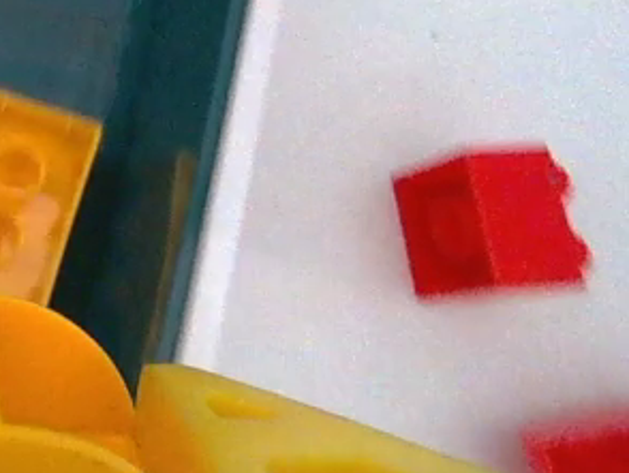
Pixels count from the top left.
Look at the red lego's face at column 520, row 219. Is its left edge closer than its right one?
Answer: Yep.
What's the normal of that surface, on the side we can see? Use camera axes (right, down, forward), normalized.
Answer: x=0.37, y=-0.12, z=-0.92
